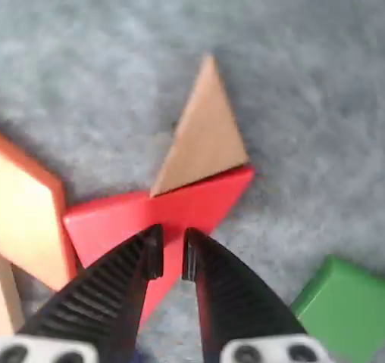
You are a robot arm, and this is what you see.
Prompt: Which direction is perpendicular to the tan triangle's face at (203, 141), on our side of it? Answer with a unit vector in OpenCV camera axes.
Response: [0.07, 0.49, -0.87]

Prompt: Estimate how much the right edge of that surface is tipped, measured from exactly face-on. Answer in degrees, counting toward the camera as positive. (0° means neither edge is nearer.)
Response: -6

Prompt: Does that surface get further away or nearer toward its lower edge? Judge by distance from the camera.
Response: further away

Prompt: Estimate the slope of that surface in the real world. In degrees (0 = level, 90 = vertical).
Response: 6°

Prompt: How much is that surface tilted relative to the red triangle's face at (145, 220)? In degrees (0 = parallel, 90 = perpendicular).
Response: 1°

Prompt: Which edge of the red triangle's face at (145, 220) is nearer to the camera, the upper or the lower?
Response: upper

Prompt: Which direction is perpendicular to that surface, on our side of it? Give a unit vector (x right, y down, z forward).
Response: [0.09, 0.49, -0.87]

